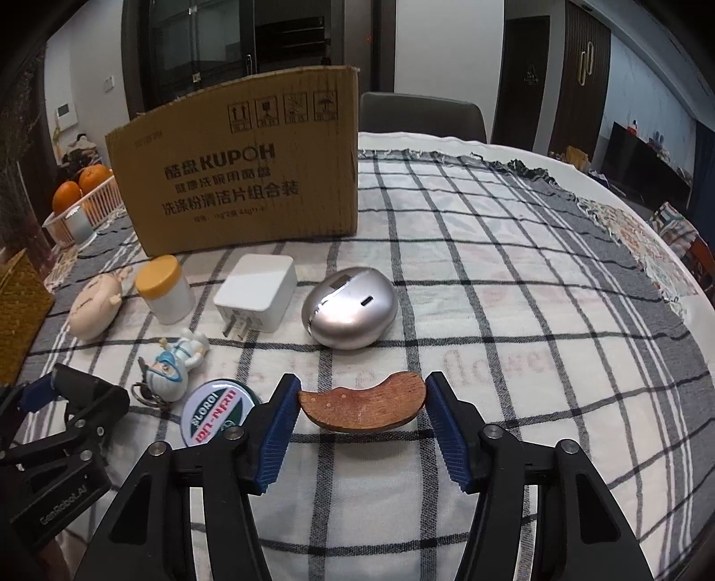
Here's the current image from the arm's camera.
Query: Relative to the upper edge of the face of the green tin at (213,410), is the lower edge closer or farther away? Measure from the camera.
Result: Closer.
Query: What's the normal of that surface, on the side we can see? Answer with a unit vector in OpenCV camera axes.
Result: [-0.02, -0.72, -0.70]
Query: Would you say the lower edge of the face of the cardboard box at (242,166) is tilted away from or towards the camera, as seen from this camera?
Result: Away.
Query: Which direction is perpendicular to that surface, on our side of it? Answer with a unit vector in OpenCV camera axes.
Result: [0.07, 0.72, -0.69]
